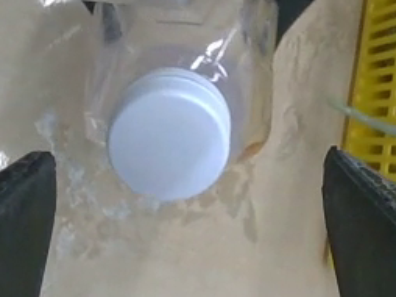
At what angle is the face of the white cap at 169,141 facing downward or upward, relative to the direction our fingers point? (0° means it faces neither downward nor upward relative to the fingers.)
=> 32 degrees upward
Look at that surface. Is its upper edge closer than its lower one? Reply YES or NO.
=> YES
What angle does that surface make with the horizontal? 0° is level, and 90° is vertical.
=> 38 degrees
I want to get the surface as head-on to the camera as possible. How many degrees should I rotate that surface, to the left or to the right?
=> turn it 4 degrees to the right
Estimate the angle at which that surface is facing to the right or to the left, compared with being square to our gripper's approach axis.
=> 2 degrees to the left
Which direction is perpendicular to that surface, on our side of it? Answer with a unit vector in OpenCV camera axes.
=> x=-0.02, y=0.41, z=-0.91
